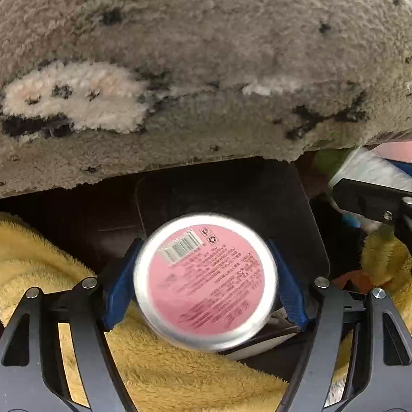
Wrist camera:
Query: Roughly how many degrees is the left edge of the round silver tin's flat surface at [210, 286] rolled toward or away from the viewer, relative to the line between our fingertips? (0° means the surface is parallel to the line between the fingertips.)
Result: 2° toward the viewer
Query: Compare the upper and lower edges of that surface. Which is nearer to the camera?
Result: the lower edge
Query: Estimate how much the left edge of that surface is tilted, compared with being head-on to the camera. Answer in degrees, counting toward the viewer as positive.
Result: 4
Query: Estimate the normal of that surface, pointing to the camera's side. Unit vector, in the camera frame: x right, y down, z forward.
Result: x=0.05, y=-0.52, z=-0.85
